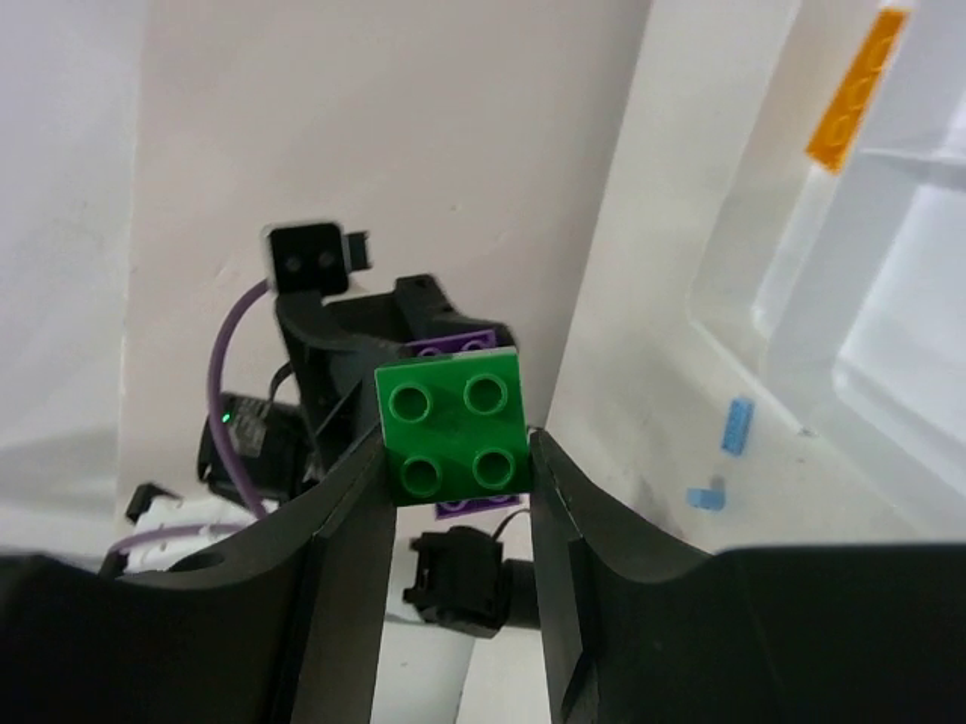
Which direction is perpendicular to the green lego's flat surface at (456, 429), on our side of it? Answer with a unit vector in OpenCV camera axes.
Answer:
x=-0.04, y=0.04, z=-1.00
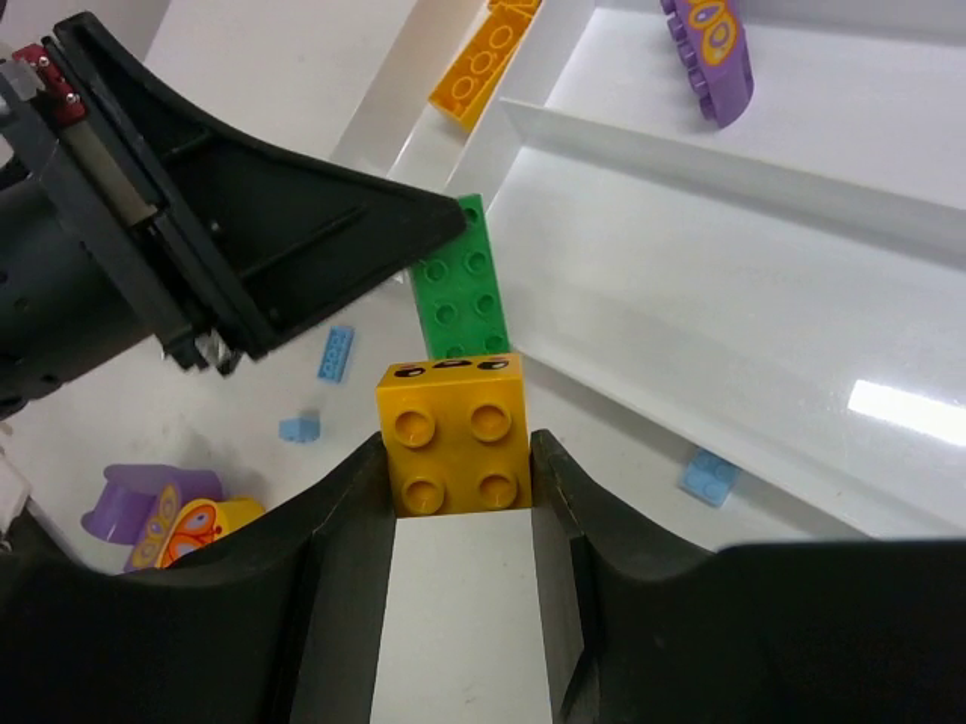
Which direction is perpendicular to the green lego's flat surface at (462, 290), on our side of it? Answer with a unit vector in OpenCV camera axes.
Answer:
x=0.21, y=0.15, z=-0.97
